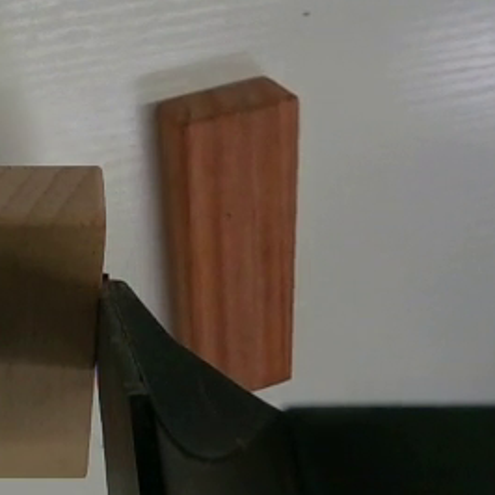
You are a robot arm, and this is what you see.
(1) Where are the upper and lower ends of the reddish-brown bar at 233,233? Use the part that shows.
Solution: 225,82 and 242,388
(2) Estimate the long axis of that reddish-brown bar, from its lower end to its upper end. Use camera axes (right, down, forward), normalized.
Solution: [-0.03, -0.81, -0.58]
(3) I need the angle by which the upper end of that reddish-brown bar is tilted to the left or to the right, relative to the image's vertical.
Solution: to the left by 3°
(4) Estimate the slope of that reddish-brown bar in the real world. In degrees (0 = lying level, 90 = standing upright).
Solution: 1°
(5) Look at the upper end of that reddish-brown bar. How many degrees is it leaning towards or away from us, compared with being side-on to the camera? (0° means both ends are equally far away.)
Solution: towards us by 36°
